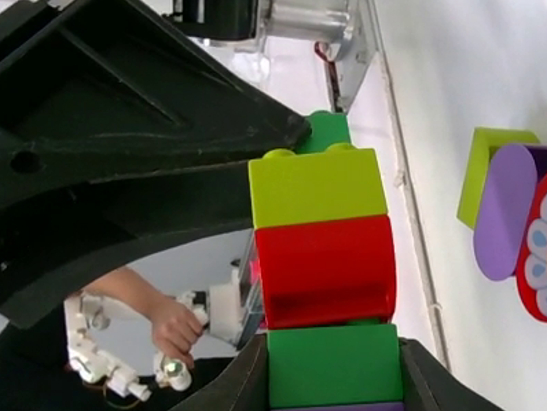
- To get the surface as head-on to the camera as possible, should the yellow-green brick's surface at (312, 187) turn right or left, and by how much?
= 0°
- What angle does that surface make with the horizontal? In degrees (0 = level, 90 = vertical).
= 76°
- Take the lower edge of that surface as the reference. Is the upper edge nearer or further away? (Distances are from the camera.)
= further away
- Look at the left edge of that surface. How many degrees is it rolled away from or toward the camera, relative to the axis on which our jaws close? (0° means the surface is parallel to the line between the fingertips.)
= 3° toward the camera
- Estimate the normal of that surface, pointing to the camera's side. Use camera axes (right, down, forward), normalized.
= [-0.07, -0.39, -0.92]
